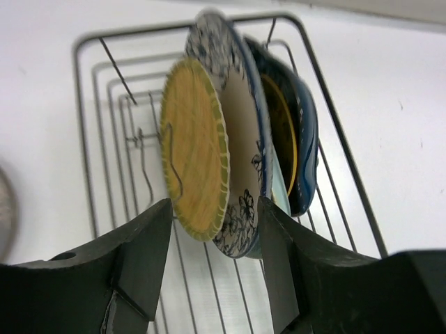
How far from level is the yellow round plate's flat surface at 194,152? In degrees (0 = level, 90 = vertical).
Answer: 67°.
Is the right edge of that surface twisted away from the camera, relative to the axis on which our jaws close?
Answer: No.
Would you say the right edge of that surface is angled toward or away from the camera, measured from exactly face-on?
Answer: Toward the camera.
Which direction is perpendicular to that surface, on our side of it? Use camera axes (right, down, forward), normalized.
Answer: (-0.85, 0.09, -0.52)
